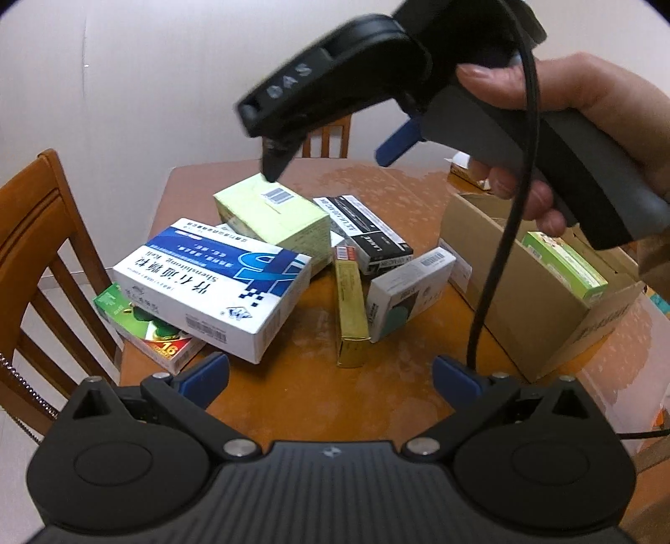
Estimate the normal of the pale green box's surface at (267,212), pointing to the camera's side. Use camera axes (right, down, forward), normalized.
x=-0.03, y=-0.69, z=-0.72
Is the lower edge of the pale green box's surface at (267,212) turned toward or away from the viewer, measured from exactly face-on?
toward
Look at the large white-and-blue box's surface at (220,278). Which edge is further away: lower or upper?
upper
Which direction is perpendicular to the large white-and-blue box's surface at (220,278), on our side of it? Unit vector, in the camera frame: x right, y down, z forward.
x=0.16, y=-0.79, z=-0.59
